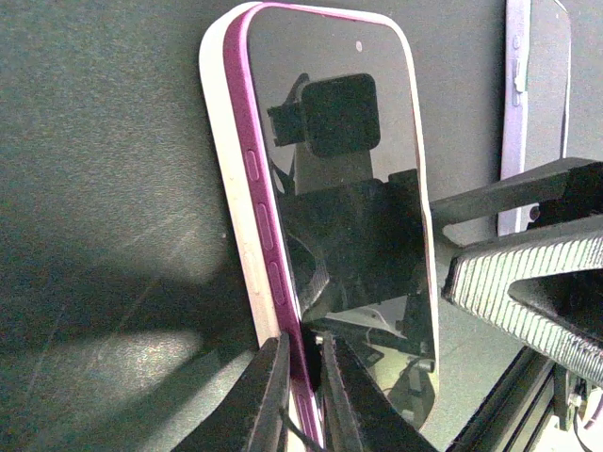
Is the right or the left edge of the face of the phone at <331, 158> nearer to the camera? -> Left
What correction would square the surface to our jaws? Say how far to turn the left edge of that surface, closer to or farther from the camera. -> Turn it 42 degrees farther from the camera
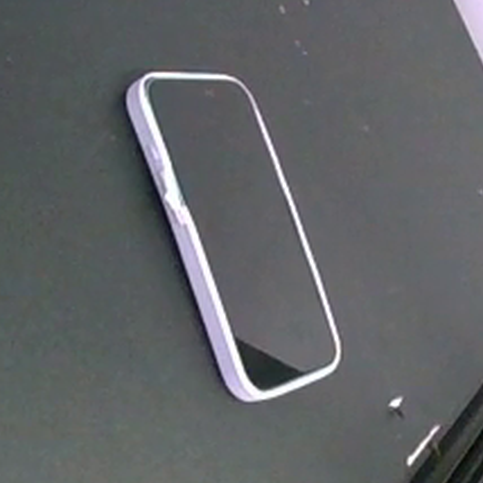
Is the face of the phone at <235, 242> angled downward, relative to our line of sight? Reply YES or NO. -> NO
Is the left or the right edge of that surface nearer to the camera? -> Left
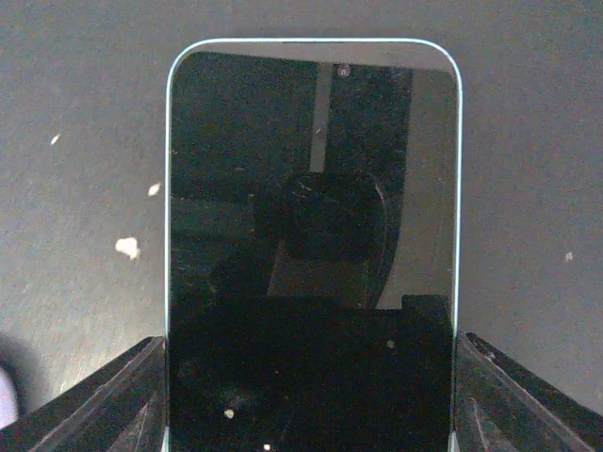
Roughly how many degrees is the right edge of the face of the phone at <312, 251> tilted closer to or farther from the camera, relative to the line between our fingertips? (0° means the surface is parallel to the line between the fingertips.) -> 0 degrees
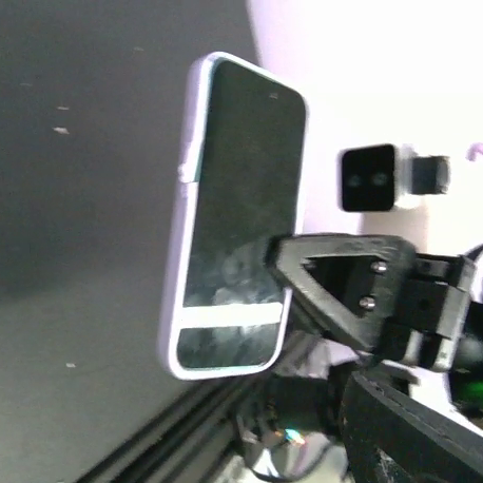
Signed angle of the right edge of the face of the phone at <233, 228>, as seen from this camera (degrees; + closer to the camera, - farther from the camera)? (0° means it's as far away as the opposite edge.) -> -43
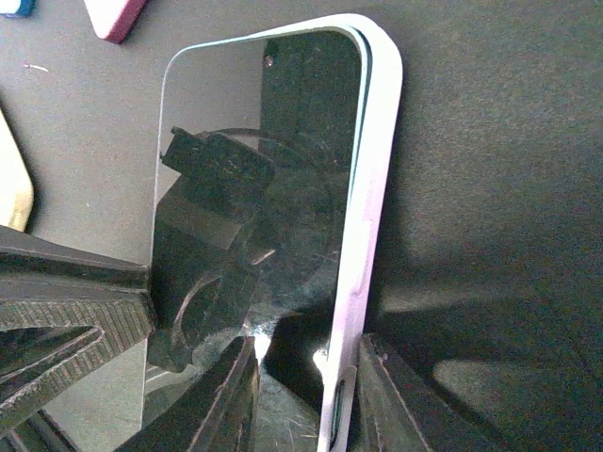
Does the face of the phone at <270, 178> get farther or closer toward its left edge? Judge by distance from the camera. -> Farther
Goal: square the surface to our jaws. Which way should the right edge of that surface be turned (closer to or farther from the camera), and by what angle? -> Turn it 34 degrees farther from the camera
